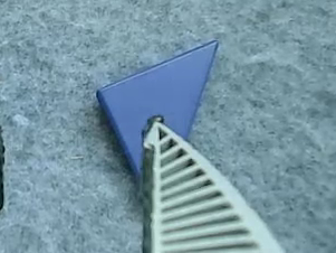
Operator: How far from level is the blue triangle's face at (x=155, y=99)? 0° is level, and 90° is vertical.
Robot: 3 degrees
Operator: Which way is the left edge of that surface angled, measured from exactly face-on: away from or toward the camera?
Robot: toward the camera
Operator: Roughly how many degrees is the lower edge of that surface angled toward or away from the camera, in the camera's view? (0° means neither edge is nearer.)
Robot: toward the camera by 15 degrees
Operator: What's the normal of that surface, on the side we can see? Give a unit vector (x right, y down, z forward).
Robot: (0.21, -0.21, -0.96)
